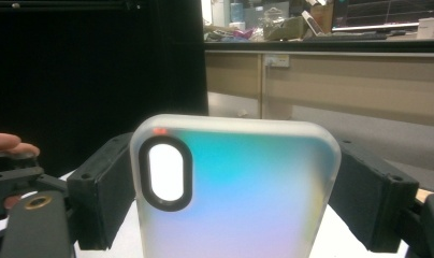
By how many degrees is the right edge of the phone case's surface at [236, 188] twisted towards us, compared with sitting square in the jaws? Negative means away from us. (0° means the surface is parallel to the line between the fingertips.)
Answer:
1
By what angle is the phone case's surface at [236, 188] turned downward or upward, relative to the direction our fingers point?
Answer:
2 degrees down
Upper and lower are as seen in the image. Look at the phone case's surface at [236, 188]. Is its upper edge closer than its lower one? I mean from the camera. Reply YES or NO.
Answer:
YES
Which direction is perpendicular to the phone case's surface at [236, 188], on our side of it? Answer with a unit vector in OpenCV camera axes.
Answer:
[0.02, 0.34, -0.94]
